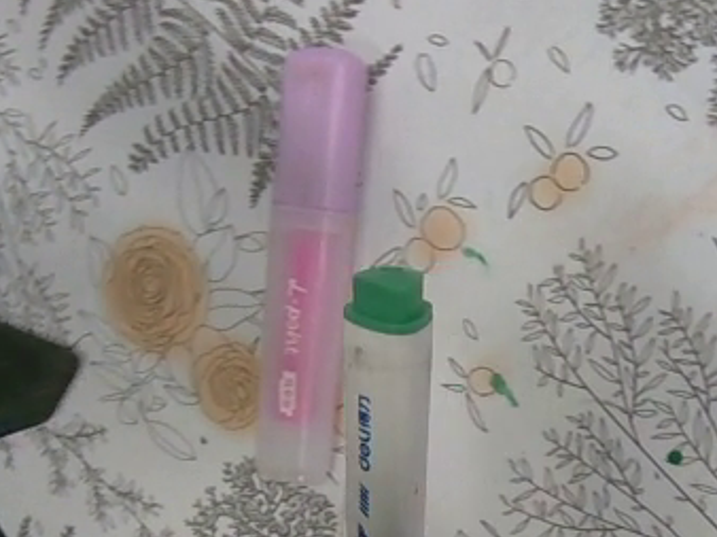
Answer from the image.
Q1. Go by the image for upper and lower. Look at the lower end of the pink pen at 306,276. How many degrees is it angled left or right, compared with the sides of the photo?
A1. left by 5°

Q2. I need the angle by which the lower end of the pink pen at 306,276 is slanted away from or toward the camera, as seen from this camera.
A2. away by 4°

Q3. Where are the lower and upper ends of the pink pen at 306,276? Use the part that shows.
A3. 289,481 and 326,47

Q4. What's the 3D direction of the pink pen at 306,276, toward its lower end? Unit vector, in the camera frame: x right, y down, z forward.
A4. [-0.11, 0.99, 0.05]

